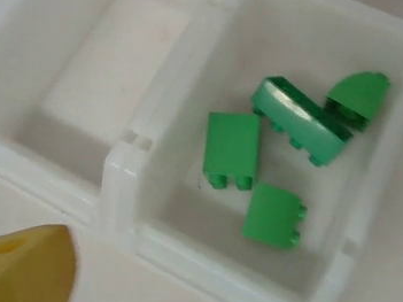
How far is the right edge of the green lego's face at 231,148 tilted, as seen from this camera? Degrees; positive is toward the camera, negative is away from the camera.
7
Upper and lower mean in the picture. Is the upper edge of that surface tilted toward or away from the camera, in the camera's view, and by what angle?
14° away
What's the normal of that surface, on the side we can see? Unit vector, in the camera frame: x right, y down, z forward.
(-0.17, -0.23, -0.96)
